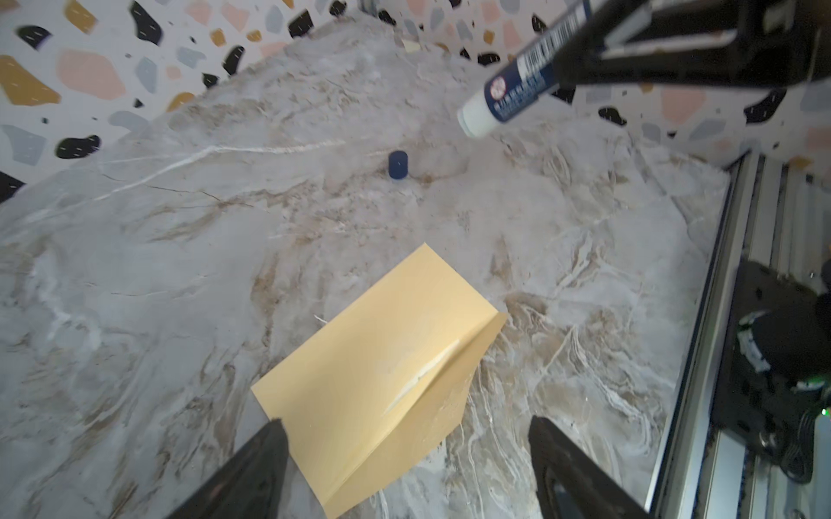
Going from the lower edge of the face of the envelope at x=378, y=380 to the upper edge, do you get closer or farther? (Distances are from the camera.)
farther
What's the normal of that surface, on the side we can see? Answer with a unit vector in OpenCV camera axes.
[0.05, -0.51, -0.86]
